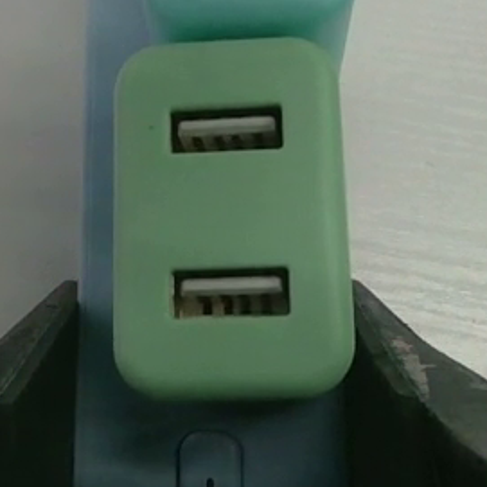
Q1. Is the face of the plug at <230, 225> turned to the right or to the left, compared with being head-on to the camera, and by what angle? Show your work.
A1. Normal (right, down, forward): x=0.00, y=-0.13, z=-0.99
Result: to the left by 1°

